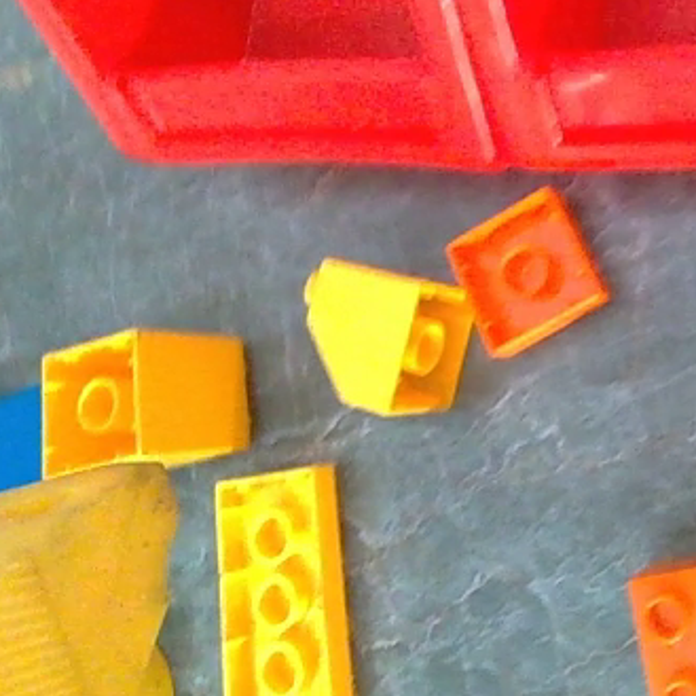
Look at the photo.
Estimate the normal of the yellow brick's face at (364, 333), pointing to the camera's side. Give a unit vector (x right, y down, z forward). [-0.56, -0.05, -0.83]
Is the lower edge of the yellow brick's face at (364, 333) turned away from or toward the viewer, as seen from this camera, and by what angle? 4 degrees toward
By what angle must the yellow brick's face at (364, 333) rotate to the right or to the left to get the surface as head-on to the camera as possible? turn it 33 degrees right
